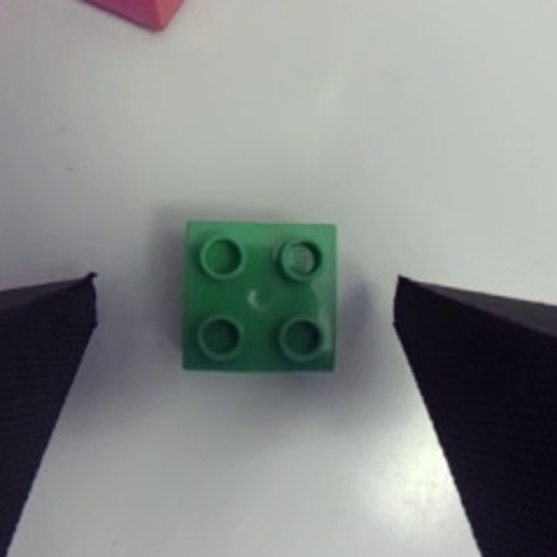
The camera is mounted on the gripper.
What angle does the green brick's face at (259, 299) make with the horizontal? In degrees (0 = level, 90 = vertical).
3 degrees.
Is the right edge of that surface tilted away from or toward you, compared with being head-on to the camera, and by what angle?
1 degree away from me.
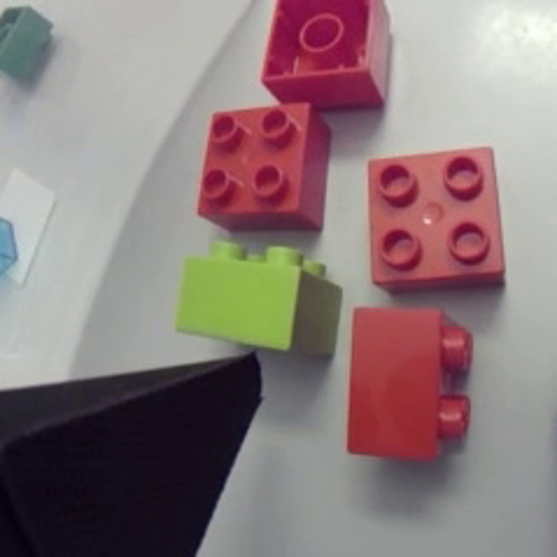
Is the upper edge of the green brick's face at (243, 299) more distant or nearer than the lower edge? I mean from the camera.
More distant.
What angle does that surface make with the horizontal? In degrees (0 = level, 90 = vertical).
2 degrees.
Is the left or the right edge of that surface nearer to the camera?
The right edge.
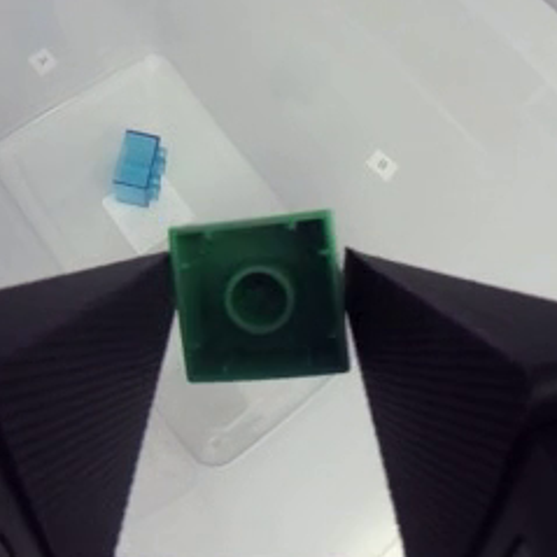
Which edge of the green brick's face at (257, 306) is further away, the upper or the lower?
The lower edge.
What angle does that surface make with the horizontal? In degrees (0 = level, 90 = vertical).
27 degrees.
